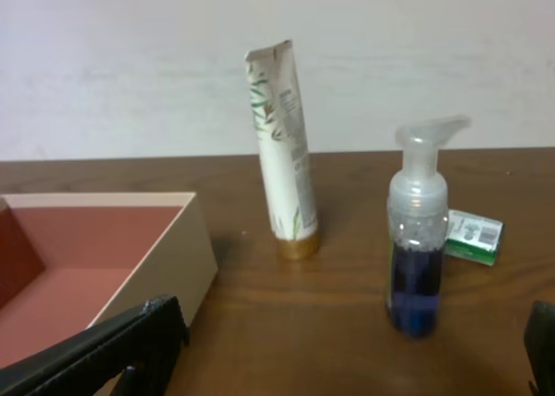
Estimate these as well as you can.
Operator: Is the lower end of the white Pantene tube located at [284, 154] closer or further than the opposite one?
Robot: further
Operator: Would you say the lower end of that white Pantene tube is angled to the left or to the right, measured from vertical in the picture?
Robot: to the right
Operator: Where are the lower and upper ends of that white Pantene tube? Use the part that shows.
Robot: [301, 257] and [266, 43]
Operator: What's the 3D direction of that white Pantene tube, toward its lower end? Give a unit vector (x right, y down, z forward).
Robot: (0.16, 0.88, 0.44)
